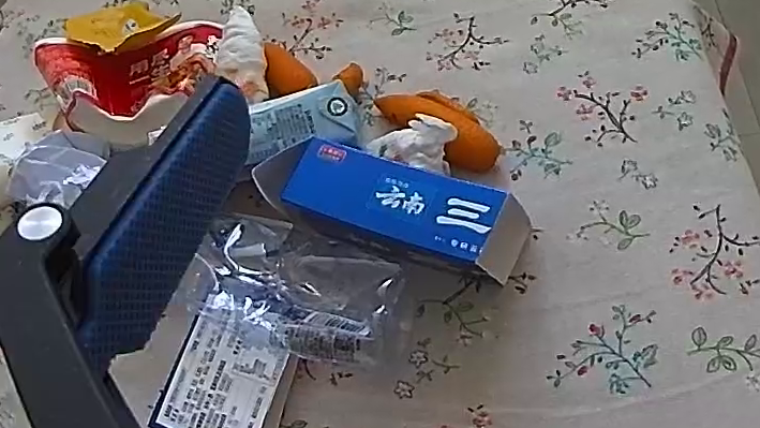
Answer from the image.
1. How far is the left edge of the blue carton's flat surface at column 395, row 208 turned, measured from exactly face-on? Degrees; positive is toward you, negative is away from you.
-14
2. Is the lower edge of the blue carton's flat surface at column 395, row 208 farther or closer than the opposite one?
Closer.
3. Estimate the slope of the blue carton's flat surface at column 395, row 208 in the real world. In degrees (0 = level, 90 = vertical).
4°.
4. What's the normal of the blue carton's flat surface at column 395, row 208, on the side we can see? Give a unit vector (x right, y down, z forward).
x=-0.24, y=-0.42, z=-0.88
